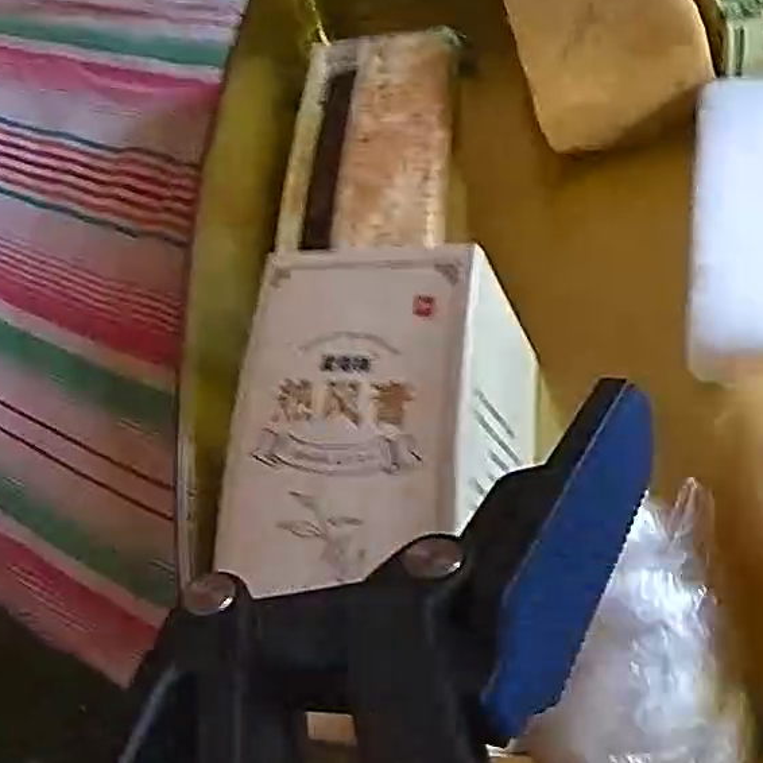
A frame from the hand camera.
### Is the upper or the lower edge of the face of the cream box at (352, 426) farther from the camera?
upper

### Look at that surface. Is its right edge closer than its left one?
yes

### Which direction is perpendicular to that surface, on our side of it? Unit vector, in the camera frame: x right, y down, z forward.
x=-0.36, y=-0.43, z=-0.83

